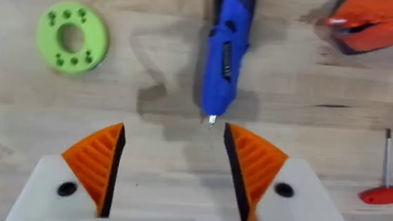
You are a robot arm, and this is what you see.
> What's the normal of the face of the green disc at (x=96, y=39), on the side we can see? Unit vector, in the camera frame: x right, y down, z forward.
(0.10, 0.20, -0.97)
